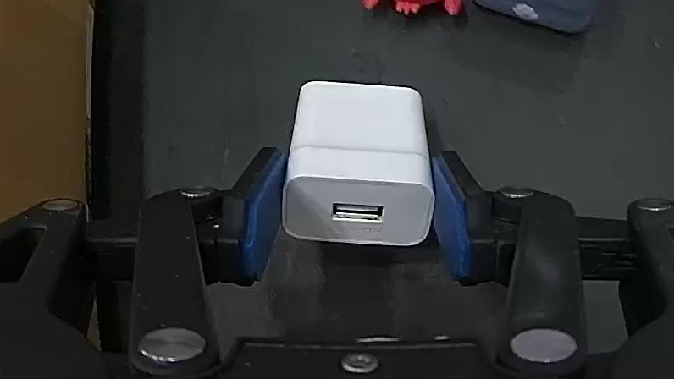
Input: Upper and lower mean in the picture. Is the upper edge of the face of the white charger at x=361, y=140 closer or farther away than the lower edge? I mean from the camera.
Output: farther away
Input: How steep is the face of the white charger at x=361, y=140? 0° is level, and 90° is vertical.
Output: 36°
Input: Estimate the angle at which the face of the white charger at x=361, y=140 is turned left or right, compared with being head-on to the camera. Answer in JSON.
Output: {"direction": "right", "degrees": 3}
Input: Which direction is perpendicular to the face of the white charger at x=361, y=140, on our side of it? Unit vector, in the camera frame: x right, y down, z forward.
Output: [0.01, -0.69, -0.72]
